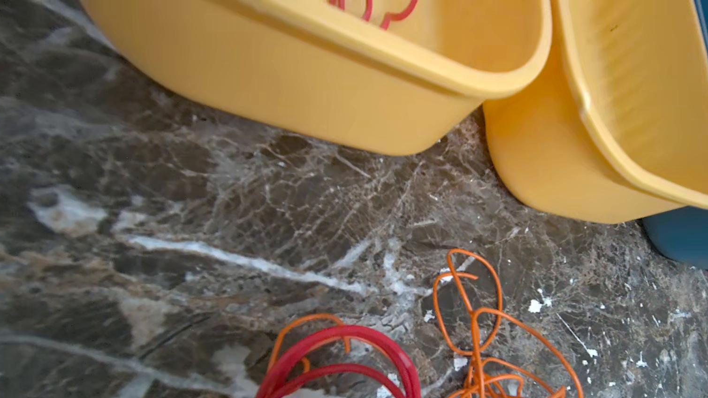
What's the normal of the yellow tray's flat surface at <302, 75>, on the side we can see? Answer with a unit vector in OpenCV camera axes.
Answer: x=-0.06, y=0.96, z=-0.28
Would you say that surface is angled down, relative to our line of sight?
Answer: Yes.
